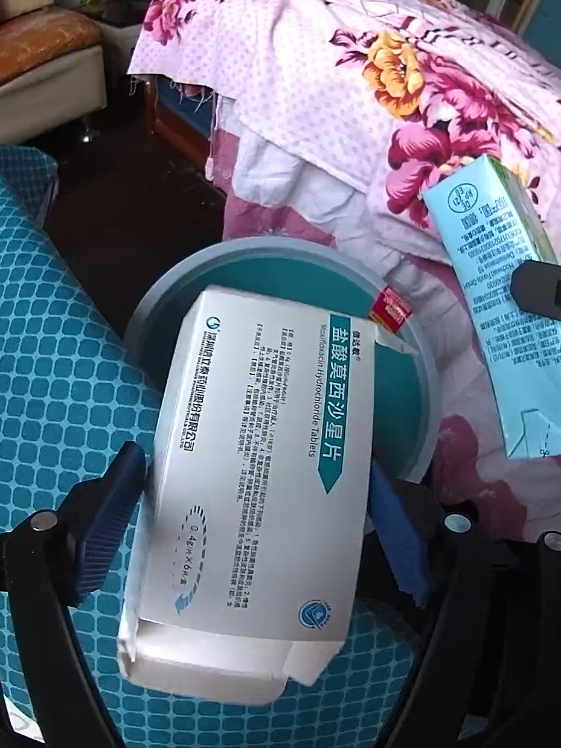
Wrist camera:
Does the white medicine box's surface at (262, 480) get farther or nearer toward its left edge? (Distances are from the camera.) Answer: nearer
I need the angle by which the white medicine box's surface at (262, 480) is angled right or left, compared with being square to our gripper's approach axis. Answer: 7 degrees right
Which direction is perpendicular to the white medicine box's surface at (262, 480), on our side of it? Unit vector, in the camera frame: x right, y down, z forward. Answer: x=0.19, y=-0.32, z=-0.93
